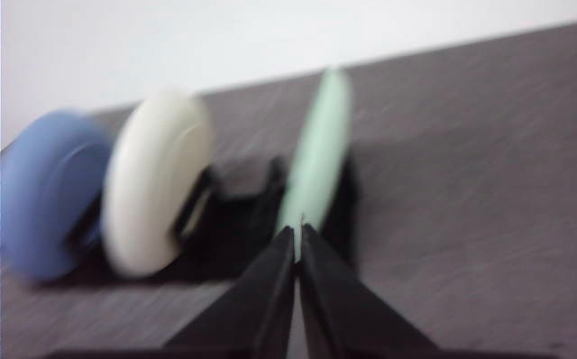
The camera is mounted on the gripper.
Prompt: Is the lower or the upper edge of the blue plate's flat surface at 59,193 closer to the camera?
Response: upper

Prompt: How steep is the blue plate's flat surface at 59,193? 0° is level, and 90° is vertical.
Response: 74°

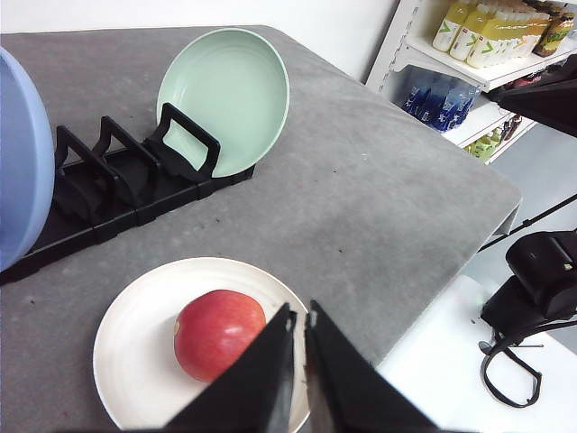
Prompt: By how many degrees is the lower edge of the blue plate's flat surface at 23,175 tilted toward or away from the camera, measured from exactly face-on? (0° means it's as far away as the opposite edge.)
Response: 3° away

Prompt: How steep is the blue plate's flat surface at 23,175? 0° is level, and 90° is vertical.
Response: 74°

